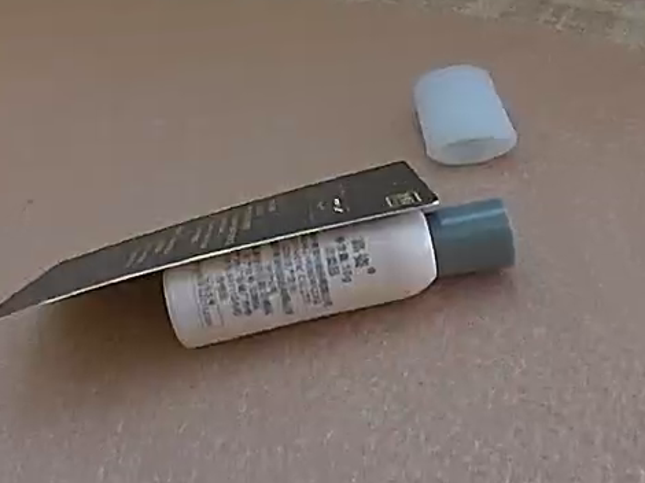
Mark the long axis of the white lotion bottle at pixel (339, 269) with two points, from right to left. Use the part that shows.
(510, 229) and (170, 319)

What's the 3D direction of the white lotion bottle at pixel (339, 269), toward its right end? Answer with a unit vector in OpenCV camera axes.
(0.97, -0.26, 0.03)

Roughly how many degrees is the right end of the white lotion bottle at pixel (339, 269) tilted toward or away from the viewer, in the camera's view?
2° away

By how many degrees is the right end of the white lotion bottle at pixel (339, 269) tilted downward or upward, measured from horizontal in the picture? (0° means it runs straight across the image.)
15° up

